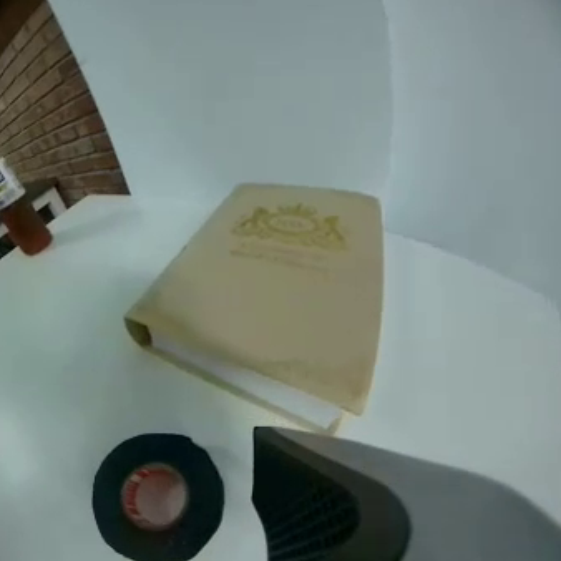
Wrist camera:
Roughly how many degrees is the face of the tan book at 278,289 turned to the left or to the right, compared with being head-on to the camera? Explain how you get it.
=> Normal (right, down, forward): [0.07, -0.71, -0.70]
Result: 5 deg right
